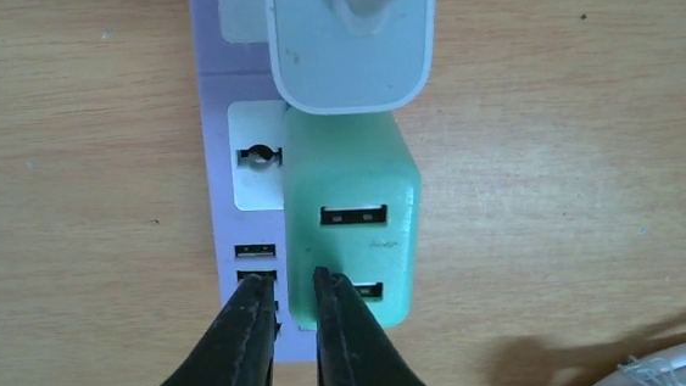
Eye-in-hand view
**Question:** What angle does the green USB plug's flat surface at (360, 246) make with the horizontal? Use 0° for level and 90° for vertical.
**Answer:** 2°

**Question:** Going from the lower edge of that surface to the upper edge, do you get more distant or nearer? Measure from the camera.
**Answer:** Nearer

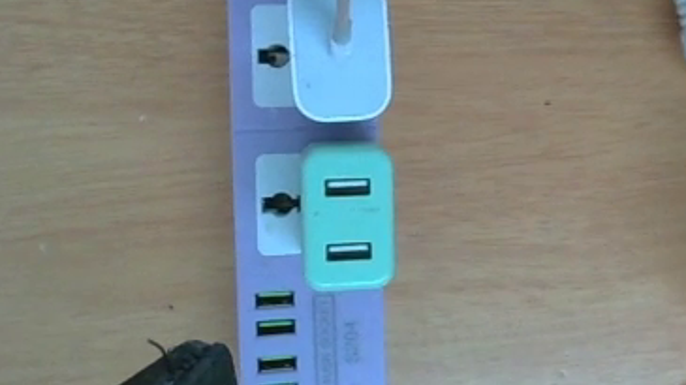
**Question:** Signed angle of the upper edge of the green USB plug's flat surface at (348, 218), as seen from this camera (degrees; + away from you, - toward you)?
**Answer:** -7

